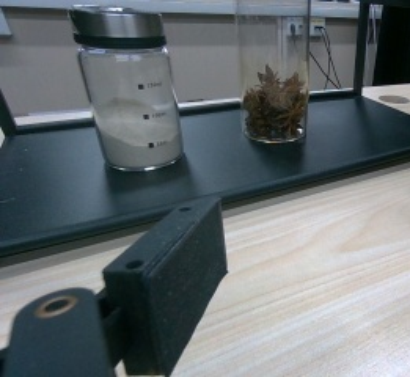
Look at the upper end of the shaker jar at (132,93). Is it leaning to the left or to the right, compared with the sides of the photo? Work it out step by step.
Ends: upper (115,6); lower (147,170)
Result: to the left
